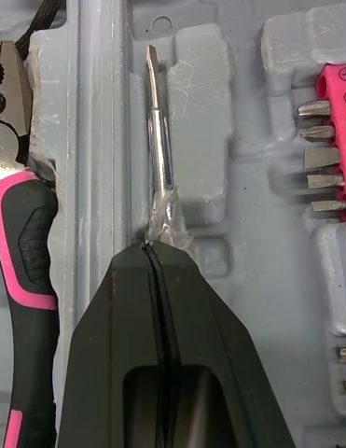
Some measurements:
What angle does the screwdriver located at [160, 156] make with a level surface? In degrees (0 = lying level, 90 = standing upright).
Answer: 4°
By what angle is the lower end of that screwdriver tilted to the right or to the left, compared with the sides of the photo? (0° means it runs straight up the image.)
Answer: 4° to the right
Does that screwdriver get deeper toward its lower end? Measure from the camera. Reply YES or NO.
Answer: NO
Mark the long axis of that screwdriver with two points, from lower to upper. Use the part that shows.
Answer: [167, 259] and [153, 44]
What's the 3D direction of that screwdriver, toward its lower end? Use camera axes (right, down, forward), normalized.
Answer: (0.07, 0.95, -0.31)
